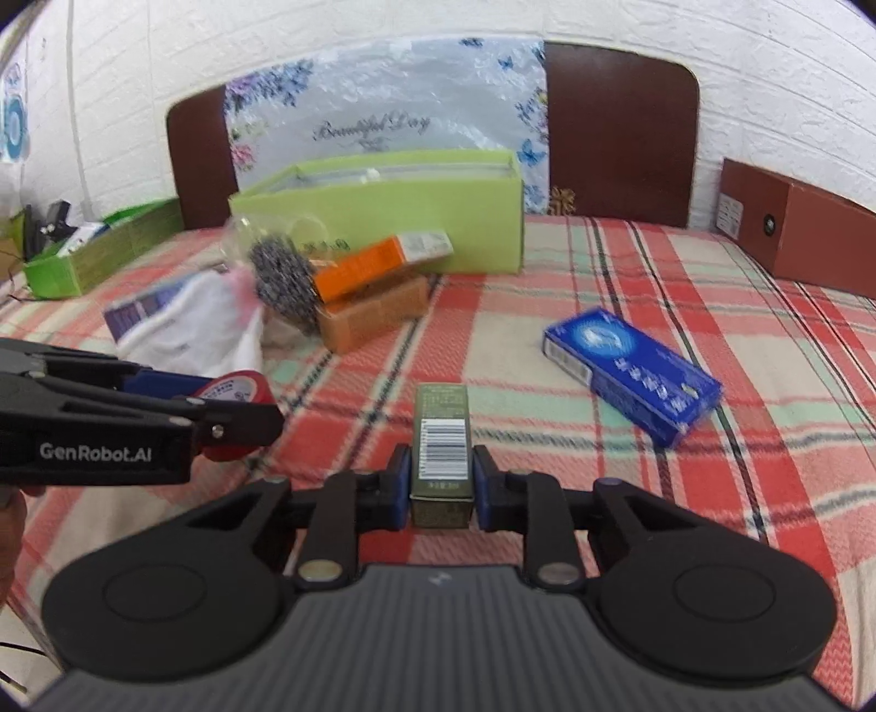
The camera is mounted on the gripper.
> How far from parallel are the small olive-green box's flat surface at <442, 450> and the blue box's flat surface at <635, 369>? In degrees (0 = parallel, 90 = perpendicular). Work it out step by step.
Normal (right, down, forward): x=-0.02, y=-0.78, z=-0.63
Other normal: x=-0.08, y=-0.80, z=-0.59
Result: 4°
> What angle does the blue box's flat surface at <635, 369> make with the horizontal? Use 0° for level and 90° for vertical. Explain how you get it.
Normal (right, down, forward): x=-0.08, y=-0.80, z=-0.59
Up: x=-0.05, y=-0.81, z=-0.59
Result: 2°
